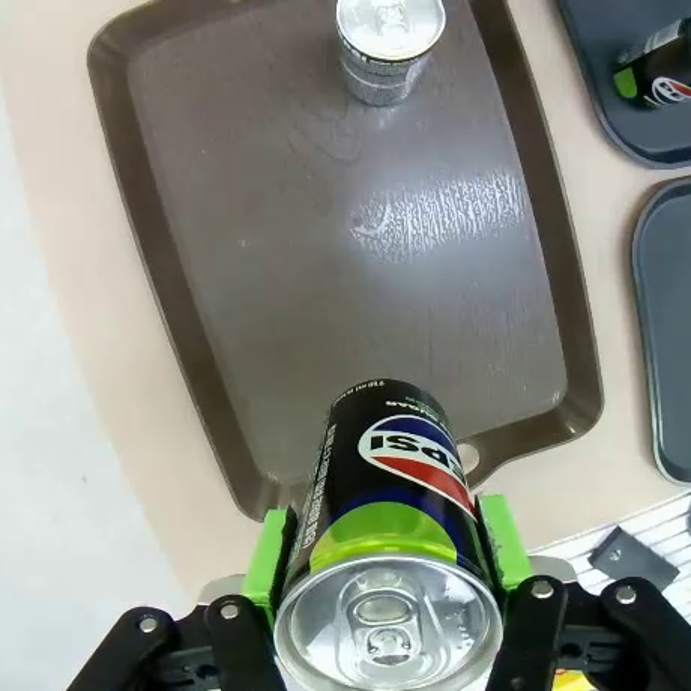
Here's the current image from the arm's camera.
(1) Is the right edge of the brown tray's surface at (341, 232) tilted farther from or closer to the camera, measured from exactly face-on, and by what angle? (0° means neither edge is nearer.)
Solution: 0 deg
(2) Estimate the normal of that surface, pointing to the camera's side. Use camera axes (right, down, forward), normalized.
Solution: (0.00, 0.24, -0.97)
